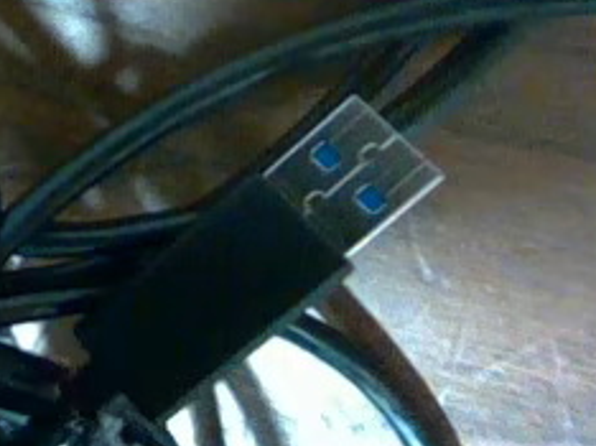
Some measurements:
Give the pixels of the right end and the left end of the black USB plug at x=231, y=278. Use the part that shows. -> x=396, y=130 and x=81, y=413
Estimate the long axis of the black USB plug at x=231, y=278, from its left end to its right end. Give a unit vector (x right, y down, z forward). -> x=0.68, y=-0.67, z=0.29
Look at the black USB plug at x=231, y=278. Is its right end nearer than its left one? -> No
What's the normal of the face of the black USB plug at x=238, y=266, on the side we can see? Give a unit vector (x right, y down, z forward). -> x=0.25, y=-0.17, z=-0.95
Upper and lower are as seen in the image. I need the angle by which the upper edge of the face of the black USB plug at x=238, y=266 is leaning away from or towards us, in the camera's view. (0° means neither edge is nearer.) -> Away from us by 7°
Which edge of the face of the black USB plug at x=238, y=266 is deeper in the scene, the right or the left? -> The right edge
